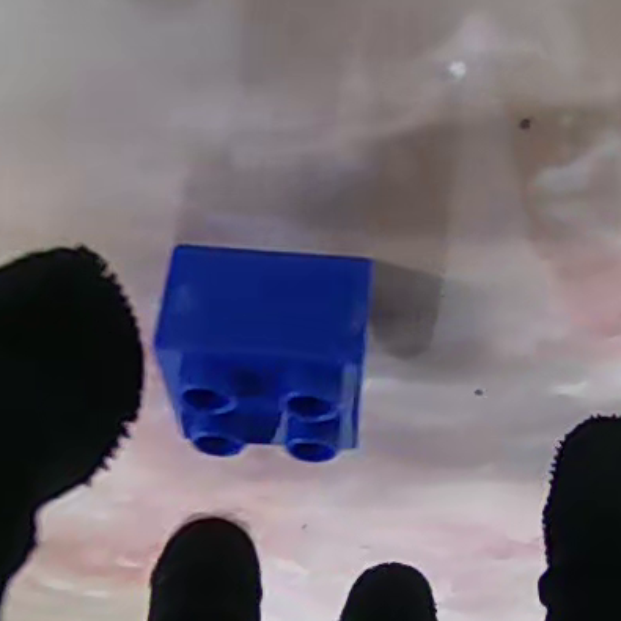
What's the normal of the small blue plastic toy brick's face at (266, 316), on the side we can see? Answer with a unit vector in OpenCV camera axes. [0.03, -0.69, -0.72]
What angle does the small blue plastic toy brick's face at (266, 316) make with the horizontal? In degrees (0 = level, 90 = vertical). 81 degrees.
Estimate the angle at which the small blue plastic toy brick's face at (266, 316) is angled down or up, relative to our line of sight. 43 degrees up.
